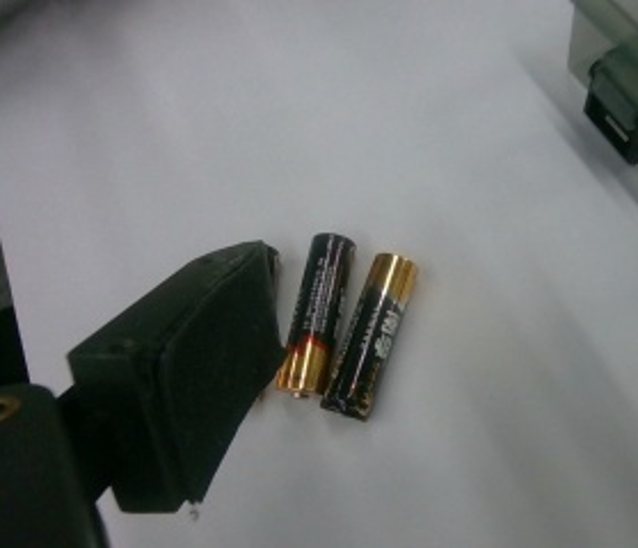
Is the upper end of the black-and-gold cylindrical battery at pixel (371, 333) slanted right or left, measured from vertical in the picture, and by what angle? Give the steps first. Ends: upper (399, 256); lower (343, 413)
Result: Right by 20 degrees
